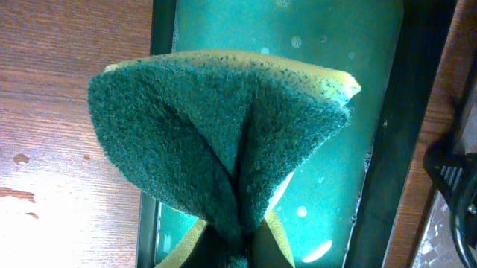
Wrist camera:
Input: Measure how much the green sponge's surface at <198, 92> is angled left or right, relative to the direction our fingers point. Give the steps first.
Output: Normal (right, down, forward): [-0.01, 0.28, -0.96]
Fingers: [0.01, -0.44, 0.90]
Result: 0°
